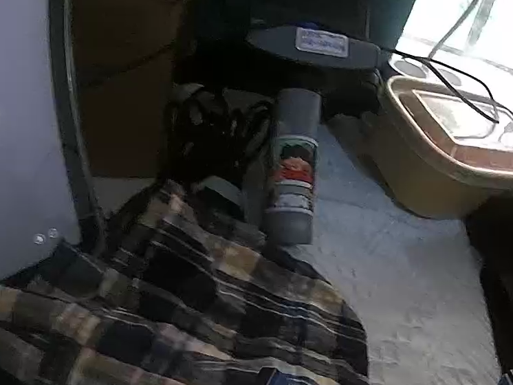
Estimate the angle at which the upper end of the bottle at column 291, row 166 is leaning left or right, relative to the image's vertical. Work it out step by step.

Ends: upper column 300, row 88; lower column 285, row 244
Result: Right by 5°.

